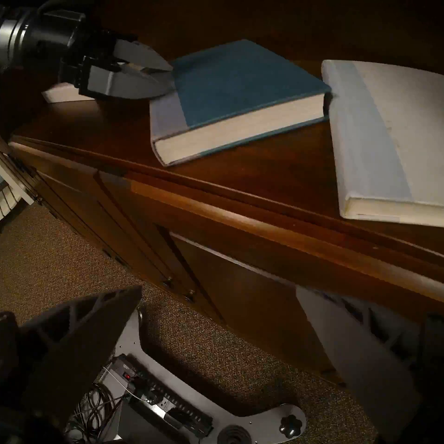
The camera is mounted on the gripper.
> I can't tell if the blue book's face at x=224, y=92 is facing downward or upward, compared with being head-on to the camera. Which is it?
up
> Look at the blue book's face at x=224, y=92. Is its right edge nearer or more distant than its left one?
nearer
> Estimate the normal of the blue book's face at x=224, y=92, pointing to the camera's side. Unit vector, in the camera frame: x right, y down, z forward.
[-0.19, -0.59, -0.78]
